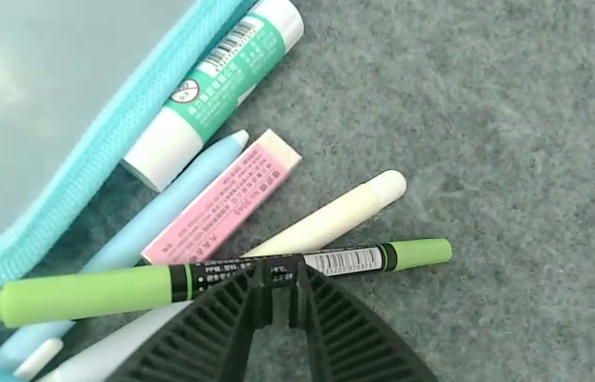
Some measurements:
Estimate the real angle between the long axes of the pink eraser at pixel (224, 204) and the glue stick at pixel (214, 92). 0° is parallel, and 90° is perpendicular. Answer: 6 deg.
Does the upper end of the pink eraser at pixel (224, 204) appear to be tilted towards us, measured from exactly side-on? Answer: No.
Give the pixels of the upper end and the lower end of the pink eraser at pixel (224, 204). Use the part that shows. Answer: (286, 140) and (159, 271)
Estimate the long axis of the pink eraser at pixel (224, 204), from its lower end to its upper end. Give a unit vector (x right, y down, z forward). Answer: [0.64, -0.70, 0.32]
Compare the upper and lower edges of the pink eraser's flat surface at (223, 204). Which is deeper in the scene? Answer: Upper.
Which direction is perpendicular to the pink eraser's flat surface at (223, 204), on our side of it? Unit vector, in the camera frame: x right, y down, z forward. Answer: [0.23, -0.23, -0.95]
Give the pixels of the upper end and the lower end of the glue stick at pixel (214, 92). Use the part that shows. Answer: (293, 3) and (137, 177)
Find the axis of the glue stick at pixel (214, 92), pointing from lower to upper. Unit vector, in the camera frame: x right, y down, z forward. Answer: [0.56, -0.76, 0.32]
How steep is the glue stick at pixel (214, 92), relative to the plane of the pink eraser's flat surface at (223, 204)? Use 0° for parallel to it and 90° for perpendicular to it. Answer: 0 deg.
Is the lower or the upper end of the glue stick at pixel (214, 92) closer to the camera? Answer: Lower.
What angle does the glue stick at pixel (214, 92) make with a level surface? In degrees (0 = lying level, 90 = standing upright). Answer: 2 deg.
